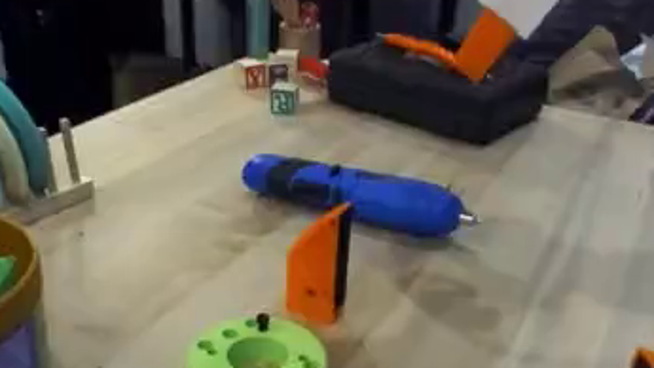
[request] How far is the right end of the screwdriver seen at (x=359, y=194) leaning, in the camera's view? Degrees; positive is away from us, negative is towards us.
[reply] -23
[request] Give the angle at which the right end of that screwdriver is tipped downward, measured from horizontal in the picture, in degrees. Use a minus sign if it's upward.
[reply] 13
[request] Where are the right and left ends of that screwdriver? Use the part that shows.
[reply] (x=476, y=222) and (x=244, y=166)
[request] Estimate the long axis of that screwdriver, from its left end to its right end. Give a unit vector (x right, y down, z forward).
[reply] (0.88, 0.21, -0.42)
